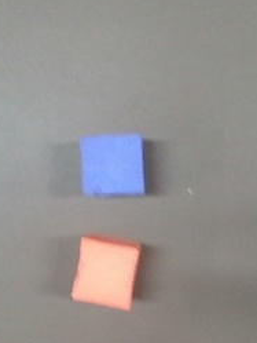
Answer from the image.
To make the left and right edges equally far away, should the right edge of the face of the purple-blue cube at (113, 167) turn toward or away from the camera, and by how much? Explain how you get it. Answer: Normal (right, down, forward): (0.00, 0.01, -1.00)
Result: turn it away from the camera by 2 degrees
